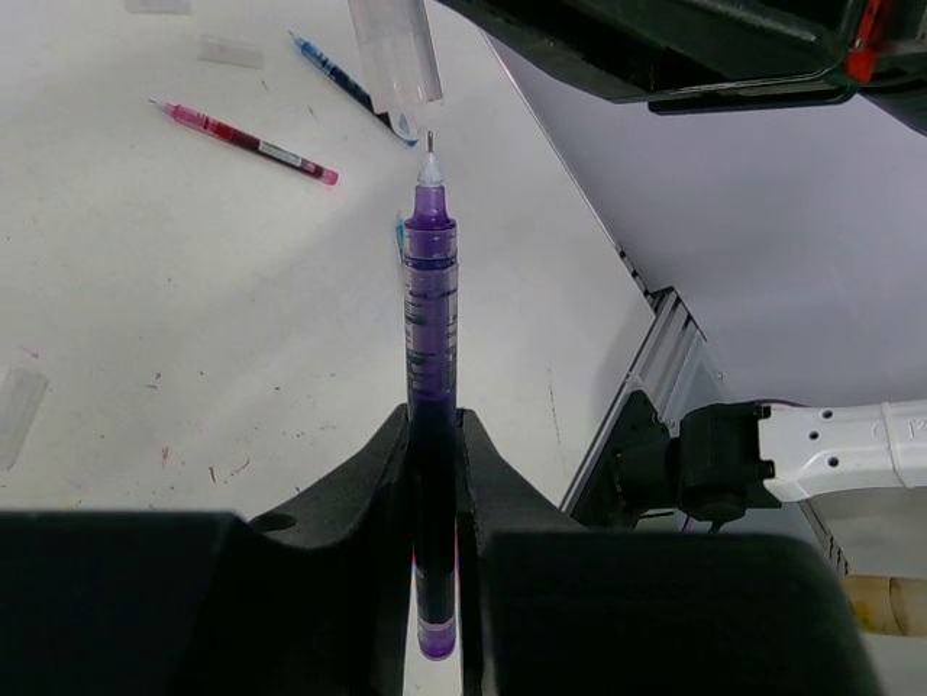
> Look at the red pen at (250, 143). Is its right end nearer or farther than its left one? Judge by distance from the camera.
Farther
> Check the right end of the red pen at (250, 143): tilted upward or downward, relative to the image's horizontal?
Down
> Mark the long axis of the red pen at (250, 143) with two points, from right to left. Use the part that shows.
(337, 180) and (149, 100)
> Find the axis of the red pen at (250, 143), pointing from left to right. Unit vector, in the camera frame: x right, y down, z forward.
(0.77, 0.20, 0.61)
